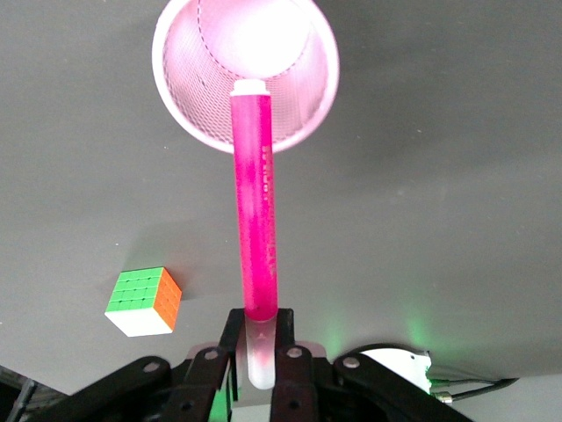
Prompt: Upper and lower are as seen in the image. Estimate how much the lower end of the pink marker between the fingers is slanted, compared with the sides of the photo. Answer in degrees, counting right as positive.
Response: 3

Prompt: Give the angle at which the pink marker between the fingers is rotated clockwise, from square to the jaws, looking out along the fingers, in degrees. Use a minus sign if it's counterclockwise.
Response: 0

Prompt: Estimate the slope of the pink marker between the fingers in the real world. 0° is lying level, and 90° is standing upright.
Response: 28 degrees

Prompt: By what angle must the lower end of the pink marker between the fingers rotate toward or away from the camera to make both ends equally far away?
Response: Turn it 16 degrees toward the camera

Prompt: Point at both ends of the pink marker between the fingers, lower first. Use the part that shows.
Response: (261, 320) and (248, 80)

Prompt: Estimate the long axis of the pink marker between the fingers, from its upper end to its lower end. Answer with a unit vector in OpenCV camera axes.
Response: [0.03, 0.96, 0.27]

